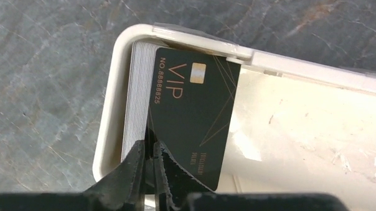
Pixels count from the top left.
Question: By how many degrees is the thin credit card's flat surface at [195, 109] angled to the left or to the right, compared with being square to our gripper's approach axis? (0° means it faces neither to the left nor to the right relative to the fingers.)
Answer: Right by 9 degrees

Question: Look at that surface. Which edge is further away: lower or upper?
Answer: Lower

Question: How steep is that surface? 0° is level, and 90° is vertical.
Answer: 17 degrees

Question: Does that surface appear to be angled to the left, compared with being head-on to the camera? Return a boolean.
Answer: False

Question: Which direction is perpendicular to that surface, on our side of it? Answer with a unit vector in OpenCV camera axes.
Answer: [0.25, 0.18, -0.95]

